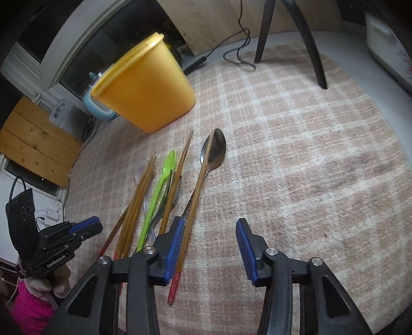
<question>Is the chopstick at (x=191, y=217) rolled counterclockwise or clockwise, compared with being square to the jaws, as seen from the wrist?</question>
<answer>clockwise</answer>
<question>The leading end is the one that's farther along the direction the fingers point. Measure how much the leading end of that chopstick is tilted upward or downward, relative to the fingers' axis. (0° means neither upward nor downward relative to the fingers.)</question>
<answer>62 degrees upward</answer>
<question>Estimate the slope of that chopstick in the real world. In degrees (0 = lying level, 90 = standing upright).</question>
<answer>4 degrees</answer>
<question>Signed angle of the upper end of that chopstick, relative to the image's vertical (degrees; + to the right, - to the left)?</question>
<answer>14</answer>
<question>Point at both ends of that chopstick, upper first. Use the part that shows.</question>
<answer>(x=213, y=129) and (x=170, y=304)</answer>
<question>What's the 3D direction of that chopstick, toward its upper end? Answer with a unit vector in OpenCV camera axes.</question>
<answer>(0.24, -0.93, 0.28)</answer>
